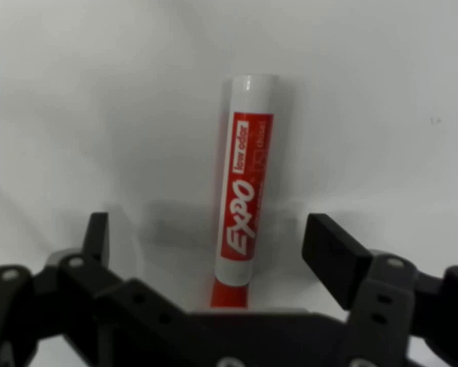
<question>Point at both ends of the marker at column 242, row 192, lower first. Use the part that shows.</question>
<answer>column 228, row 310 and column 257, row 74</answer>
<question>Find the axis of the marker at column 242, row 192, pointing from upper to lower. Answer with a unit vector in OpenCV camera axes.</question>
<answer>x=-0.10, y=0.96, z=0.25</answer>
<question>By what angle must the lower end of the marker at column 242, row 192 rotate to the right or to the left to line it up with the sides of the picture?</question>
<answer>turn it 7 degrees to the right</answer>
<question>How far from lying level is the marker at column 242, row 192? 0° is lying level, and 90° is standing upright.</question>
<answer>1 degree</answer>
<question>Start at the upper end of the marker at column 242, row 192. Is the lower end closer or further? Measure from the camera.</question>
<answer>further</answer>
